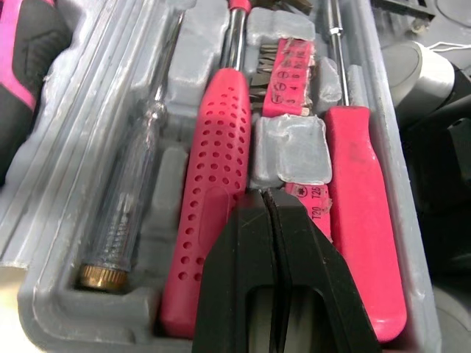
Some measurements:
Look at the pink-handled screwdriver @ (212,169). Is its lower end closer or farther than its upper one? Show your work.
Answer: Ends: lower (176,336); upper (249,0)
Axis, upper to lower (right, down, forward): [-0.15, 0.88, -0.46]
Result: Closer.
